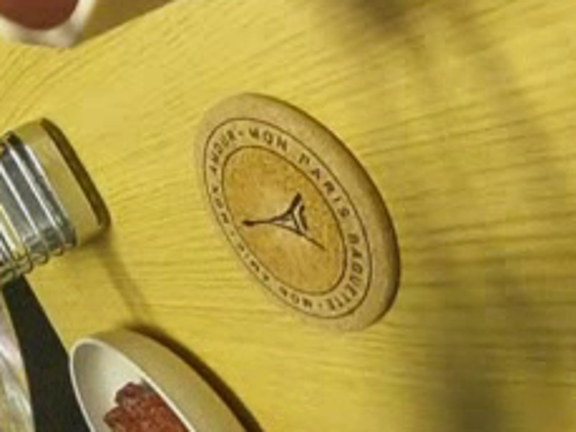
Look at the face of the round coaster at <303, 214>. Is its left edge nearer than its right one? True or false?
false
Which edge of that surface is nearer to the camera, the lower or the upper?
the upper edge
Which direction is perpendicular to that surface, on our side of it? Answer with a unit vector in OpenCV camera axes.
(-0.72, 0.44, -0.54)
